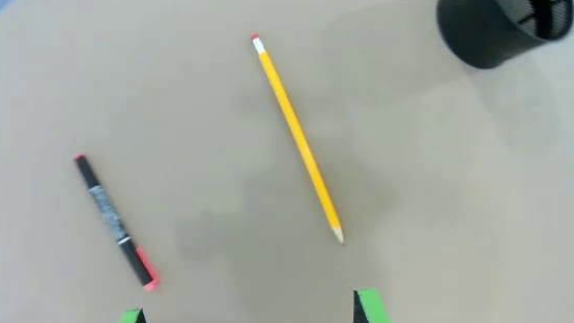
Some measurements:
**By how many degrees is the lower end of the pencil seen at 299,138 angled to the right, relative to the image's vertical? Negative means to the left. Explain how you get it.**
Ends: lower 342,243; upper 253,35
Result: 23

